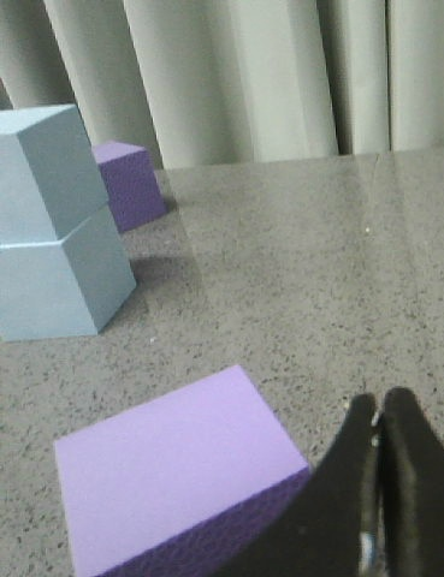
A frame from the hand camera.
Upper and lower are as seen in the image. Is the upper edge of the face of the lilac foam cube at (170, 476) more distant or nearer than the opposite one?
more distant

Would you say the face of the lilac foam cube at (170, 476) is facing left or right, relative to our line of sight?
left

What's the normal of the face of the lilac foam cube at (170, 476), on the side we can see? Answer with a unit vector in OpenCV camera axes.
(-0.21, -0.87, -0.45)

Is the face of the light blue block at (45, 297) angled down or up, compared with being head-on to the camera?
down

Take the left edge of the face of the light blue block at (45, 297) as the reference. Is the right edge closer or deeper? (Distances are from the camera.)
closer

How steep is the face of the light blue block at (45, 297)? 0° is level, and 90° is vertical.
89°

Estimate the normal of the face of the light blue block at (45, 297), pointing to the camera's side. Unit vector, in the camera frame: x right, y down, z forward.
(-0.26, 0.48, -0.84)

